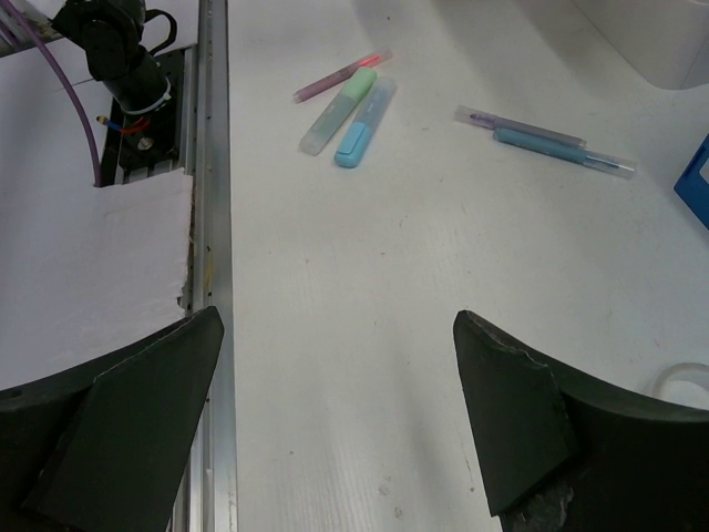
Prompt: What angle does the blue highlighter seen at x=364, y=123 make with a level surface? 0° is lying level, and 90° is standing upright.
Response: 4°

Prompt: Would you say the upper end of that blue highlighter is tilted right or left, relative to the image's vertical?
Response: right

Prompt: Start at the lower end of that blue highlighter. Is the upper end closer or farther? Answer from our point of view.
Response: farther

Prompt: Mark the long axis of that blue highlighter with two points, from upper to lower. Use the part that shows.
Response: x=388, y=77 and x=341, y=166

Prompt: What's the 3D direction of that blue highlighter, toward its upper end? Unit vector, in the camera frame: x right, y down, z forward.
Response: (0.36, -0.80, 0.48)

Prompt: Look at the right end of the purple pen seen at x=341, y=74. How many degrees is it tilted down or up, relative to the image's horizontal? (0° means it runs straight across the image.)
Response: up by 27°

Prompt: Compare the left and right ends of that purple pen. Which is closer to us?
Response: the left end

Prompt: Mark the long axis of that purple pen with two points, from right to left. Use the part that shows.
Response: x=390, y=50 and x=294, y=99

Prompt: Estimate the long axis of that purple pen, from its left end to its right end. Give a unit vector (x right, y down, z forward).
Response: (0.87, -0.49, 0.08)

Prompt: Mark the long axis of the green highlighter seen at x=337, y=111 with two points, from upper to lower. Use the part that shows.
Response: x=371, y=68 and x=305, y=153

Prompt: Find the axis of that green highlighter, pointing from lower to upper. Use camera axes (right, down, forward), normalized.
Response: (0.54, -0.80, 0.25)

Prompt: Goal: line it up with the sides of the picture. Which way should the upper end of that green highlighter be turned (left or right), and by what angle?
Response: turn it left by 38°

